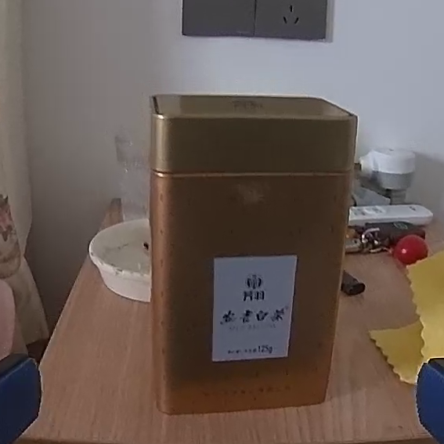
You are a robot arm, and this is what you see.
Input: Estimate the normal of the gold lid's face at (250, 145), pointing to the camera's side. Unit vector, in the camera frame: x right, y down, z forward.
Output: [0.17, 0.31, -0.94]
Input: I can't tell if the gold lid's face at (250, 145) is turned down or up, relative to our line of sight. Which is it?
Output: down
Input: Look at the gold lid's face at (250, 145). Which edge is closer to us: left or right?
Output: the left edge
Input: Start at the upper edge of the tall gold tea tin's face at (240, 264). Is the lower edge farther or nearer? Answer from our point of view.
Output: farther
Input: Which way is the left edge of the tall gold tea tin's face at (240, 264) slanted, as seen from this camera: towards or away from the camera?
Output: towards the camera
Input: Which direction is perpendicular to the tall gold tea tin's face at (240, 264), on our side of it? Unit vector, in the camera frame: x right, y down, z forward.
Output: [0.17, 0.34, -0.92]
